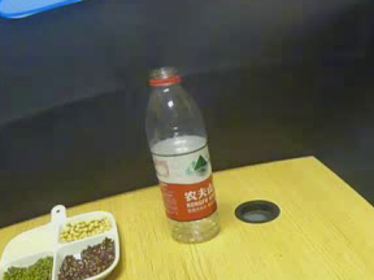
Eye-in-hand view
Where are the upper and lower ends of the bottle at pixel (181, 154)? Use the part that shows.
(163, 67) and (197, 242)
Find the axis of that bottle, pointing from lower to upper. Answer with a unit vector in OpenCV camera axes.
(-0.15, -0.98, -0.14)
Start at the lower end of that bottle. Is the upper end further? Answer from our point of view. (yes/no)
No
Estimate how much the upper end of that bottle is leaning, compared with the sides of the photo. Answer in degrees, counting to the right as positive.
-11
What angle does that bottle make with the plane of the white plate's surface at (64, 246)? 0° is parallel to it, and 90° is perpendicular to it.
79 degrees
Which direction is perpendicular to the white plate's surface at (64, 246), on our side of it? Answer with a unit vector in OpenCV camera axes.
(-0.18, -0.93, -0.33)
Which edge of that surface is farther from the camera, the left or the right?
The left edge
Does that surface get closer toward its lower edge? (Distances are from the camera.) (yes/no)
Yes
